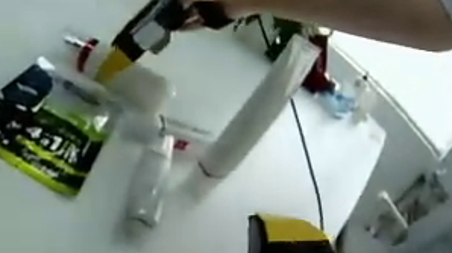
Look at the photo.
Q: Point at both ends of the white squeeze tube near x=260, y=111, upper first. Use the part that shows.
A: x=309, y=41 and x=205, y=176
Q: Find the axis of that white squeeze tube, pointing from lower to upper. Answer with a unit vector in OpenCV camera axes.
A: [0.59, -0.71, -0.38]
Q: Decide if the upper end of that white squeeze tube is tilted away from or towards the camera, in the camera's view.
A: Towards.
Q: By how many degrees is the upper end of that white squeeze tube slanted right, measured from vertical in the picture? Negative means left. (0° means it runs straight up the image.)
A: 38
